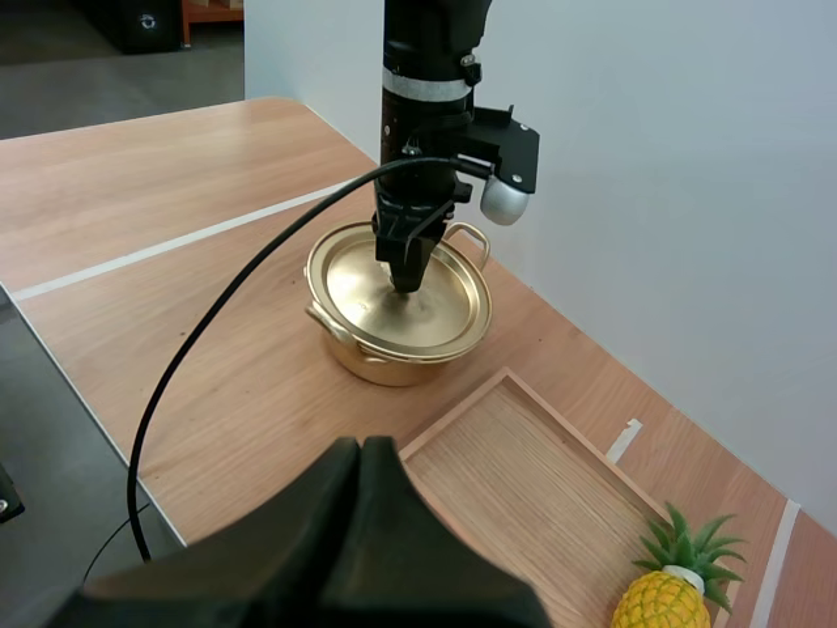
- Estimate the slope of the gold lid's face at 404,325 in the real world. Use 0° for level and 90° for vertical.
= 2 degrees
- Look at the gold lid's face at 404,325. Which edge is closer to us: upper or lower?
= lower
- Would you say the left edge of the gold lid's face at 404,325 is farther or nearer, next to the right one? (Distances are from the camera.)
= nearer
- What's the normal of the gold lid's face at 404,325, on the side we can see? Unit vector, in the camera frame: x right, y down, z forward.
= x=0.29, y=-0.67, z=-0.68
